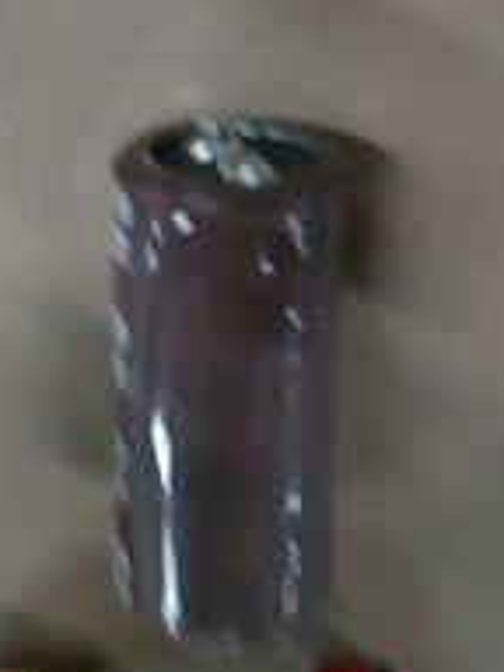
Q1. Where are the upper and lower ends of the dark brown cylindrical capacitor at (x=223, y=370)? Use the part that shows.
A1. (x=227, y=120) and (x=218, y=645)

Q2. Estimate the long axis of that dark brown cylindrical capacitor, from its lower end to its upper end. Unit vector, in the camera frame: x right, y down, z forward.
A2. [0.01, -0.92, -0.39]

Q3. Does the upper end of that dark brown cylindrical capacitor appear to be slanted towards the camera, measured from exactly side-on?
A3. Yes.

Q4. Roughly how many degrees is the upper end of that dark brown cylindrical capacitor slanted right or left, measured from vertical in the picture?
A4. 1° right.

